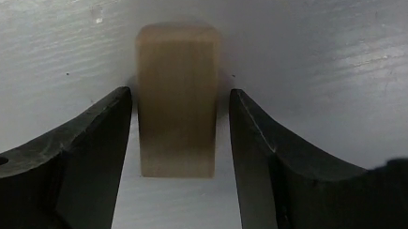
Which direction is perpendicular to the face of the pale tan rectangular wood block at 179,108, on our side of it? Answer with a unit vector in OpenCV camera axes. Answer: [-0.03, 0.44, -0.90]
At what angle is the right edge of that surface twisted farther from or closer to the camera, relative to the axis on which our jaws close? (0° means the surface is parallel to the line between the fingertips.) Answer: 3 deg closer
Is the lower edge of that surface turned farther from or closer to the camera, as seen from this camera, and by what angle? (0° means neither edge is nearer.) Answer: 25 deg farther
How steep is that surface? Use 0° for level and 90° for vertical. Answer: 3 deg
